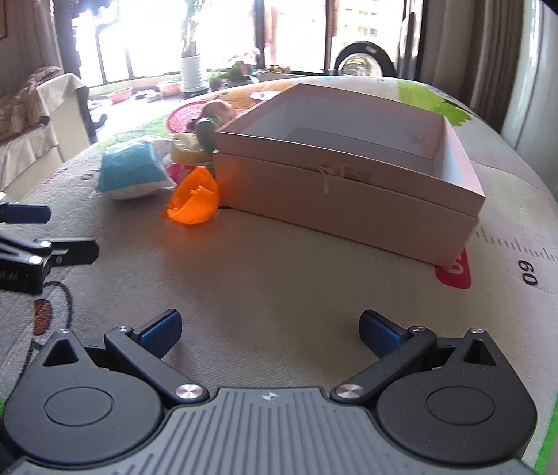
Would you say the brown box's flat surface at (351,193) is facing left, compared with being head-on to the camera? yes
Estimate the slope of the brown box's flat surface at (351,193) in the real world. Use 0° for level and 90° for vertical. 83 degrees
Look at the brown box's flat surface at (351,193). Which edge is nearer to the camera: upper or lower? upper
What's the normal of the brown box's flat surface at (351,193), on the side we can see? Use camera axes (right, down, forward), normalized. [-0.37, 0.58, -0.73]
